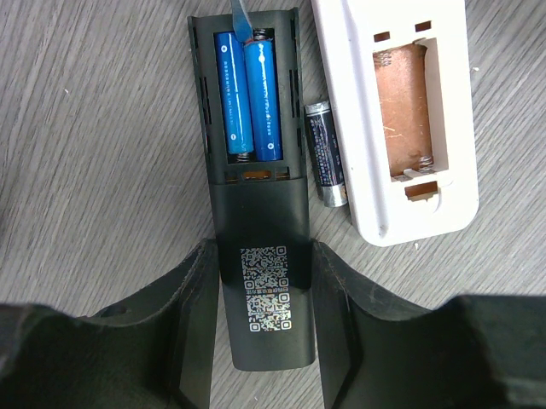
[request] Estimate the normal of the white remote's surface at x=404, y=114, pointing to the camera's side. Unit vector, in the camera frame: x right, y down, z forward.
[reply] (0.05, 0.32, -0.95)
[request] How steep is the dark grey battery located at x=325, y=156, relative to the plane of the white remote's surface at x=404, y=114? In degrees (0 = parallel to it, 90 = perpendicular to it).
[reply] 3 degrees
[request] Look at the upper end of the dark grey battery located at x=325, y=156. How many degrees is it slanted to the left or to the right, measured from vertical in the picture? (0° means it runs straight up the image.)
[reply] 11 degrees to the left
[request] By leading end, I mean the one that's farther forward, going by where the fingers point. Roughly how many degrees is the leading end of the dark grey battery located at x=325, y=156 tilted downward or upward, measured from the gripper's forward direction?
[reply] 56 degrees upward
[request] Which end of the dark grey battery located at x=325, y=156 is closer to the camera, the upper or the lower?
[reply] the upper end
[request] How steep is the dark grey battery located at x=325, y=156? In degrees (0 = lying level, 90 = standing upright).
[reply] 0 degrees
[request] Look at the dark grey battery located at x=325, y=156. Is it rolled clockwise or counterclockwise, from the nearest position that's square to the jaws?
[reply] counterclockwise
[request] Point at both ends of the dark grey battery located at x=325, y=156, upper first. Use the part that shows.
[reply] x=315, y=103 and x=335, y=207
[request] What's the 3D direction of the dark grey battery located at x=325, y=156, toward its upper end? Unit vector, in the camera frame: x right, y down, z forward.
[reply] (-0.23, -0.93, -0.27)
